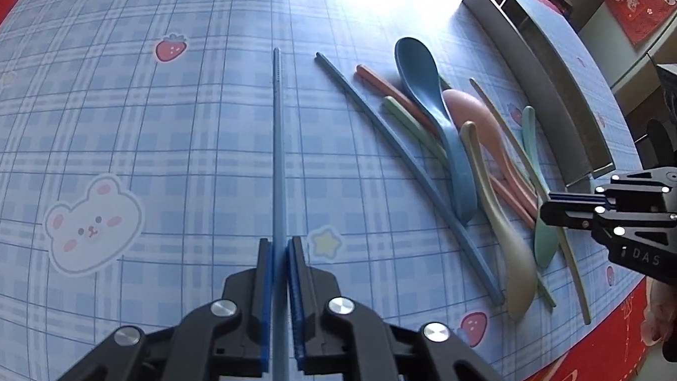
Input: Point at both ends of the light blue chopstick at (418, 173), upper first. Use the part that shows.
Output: (316, 53) and (502, 304)
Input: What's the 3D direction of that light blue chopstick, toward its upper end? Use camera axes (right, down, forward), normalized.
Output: [-0.58, -0.80, 0.14]
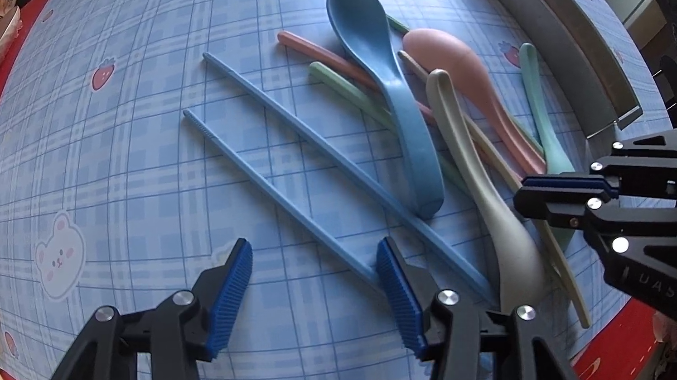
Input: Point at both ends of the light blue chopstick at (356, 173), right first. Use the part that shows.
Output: (499, 300) and (204, 52)
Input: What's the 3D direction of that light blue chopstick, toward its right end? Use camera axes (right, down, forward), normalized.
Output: [0.75, 0.65, -0.10]
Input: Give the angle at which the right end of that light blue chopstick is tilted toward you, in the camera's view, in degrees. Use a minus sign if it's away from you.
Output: 9
